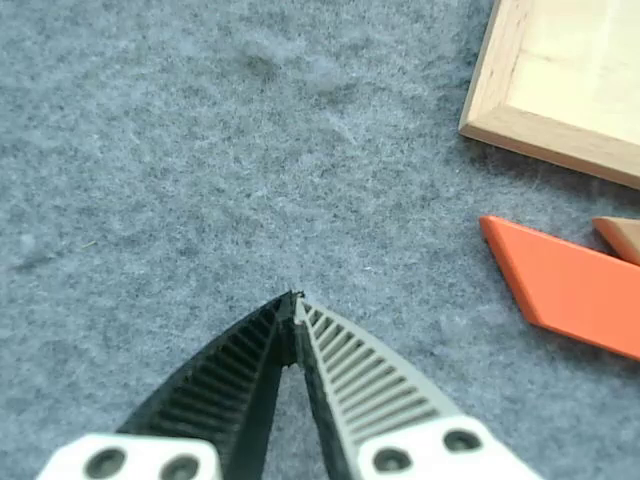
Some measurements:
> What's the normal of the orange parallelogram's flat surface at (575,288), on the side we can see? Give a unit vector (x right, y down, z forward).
(-0.03, -0.05, -1.00)
